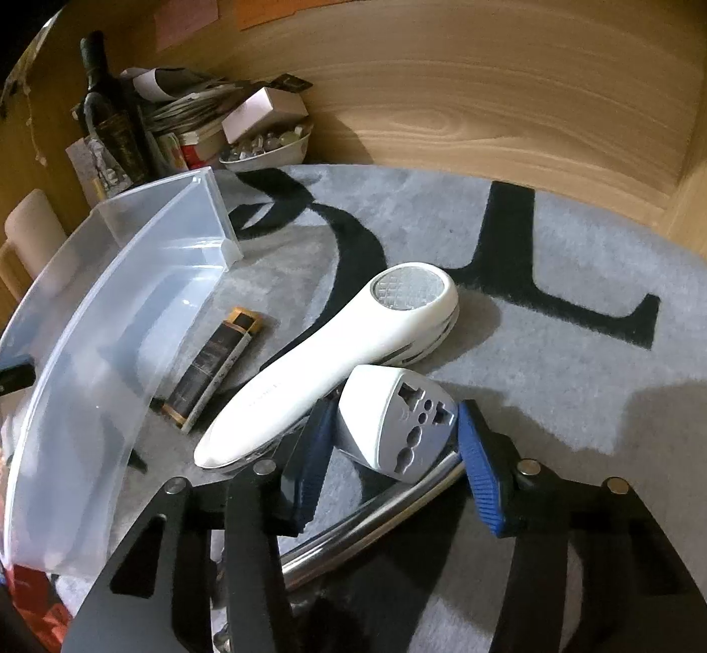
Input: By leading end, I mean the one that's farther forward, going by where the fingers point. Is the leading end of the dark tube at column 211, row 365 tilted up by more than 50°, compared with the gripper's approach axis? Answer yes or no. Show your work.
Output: Ends: upper column 254, row 308; lower column 173, row 425
Axis, lower to upper (right, down, forward): [0.46, -0.74, 0.49]
Fingers: [0.13, -0.23, 0.96]
Result: No
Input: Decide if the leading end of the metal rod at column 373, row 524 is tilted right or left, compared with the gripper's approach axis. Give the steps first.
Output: Ends: right column 463, row 457; left column 278, row 578
Axis, left to right (right, down, forward): [0.83, -0.52, 0.19]
Fingers: [0.13, -0.23, 0.96]
Result: Right
